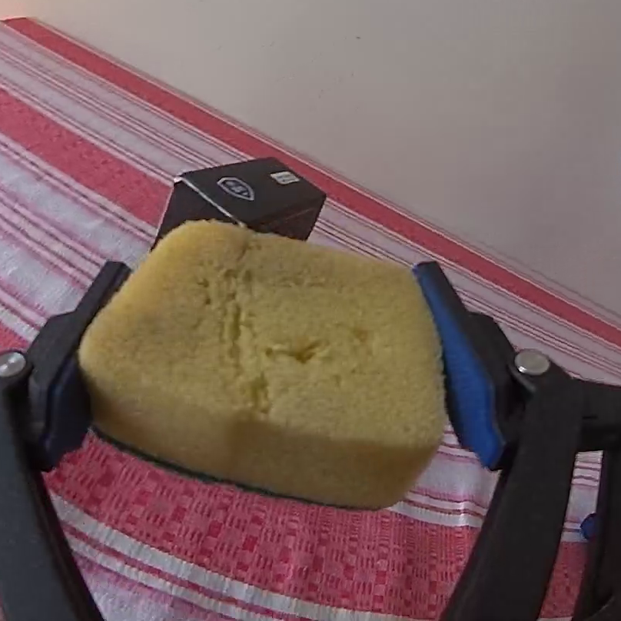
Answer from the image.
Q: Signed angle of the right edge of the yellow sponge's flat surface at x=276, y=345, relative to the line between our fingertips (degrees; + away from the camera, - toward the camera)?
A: 6
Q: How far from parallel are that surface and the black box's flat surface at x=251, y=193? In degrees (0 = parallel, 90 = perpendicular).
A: 19°
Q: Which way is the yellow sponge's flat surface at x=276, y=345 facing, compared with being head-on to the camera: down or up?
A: up
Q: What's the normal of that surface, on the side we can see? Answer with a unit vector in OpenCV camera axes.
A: [0.17, -0.66, -0.73]
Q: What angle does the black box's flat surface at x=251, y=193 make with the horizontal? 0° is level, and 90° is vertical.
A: 1°
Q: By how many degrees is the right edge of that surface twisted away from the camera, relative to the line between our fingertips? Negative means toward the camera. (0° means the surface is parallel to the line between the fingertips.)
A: 25
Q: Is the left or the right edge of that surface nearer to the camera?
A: the left edge
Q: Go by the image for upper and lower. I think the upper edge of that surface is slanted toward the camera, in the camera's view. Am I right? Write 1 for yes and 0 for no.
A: 0
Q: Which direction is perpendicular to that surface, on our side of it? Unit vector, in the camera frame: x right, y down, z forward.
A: [0.47, -0.67, -0.58]
